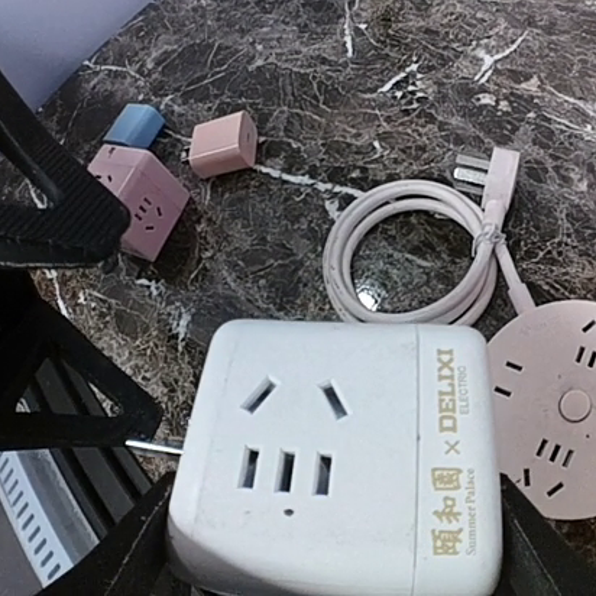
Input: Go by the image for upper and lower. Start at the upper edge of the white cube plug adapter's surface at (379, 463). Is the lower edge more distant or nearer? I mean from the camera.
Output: Nearer
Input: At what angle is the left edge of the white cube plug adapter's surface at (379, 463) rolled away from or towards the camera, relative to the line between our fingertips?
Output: 5 deg away
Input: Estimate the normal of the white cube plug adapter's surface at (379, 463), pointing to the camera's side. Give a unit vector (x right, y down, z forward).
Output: [-0.15, -0.63, -0.76]
